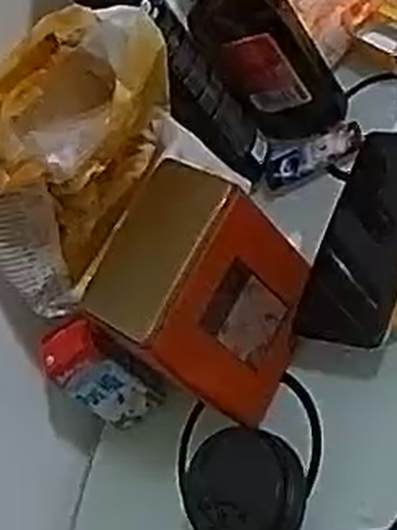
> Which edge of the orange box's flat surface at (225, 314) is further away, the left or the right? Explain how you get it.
Normal (right, down, forward): x=0.62, y=0.24, z=-0.74
Result: the right edge
